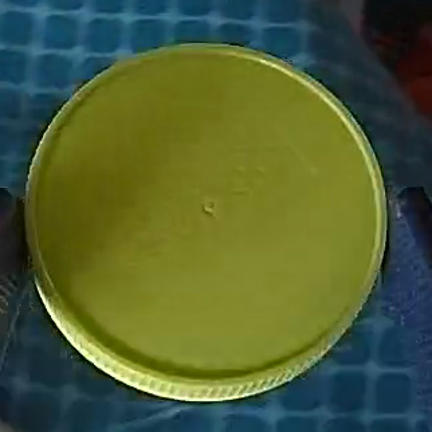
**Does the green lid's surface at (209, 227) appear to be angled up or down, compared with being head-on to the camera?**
Up

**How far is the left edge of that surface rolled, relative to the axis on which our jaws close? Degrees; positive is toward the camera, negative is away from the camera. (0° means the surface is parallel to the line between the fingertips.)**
5

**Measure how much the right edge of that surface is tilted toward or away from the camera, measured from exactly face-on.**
7° away

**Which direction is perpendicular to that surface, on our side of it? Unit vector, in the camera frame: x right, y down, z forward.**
x=0.12, y=-0.29, z=-0.95

